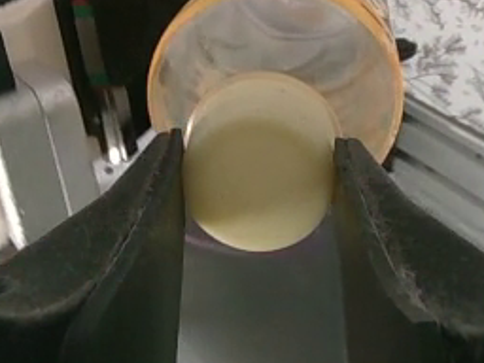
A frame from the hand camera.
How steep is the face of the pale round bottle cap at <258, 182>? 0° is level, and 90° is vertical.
59°
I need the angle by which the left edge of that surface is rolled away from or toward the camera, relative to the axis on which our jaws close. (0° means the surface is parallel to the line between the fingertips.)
3° toward
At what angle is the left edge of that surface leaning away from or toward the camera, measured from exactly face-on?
2° toward
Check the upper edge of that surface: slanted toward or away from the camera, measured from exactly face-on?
toward
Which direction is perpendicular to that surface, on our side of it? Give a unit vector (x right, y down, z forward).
(0.02, 0.37, -0.93)
